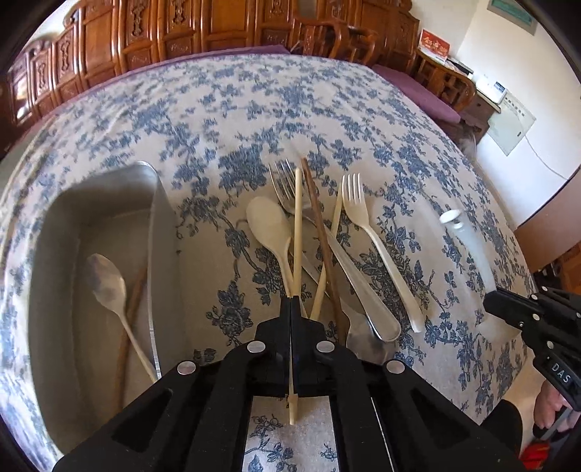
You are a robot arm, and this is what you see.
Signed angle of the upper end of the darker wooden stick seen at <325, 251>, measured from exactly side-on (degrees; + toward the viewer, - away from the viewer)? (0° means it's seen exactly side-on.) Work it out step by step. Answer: Ends: upper <303, 157>; lower <343, 345>
Axis, lower to upper (right, down, forward): x=-0.13, y=-0.87, z=0.48
Result: -29
